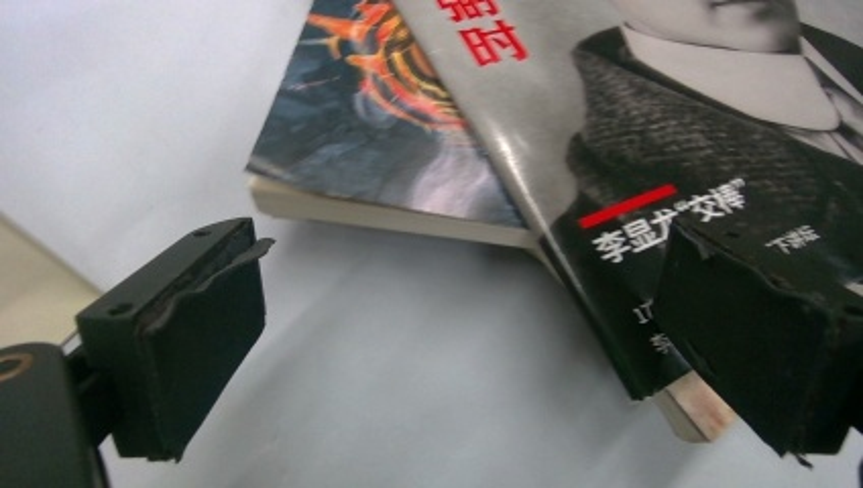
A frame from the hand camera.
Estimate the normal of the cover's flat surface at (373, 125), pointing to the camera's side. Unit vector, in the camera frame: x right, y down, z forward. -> (0.16, -0.47, -0.87)
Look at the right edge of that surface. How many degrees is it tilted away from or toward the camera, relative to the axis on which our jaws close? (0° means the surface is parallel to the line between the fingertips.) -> away from the camera by 9°
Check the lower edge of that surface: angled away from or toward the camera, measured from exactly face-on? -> toward the camera
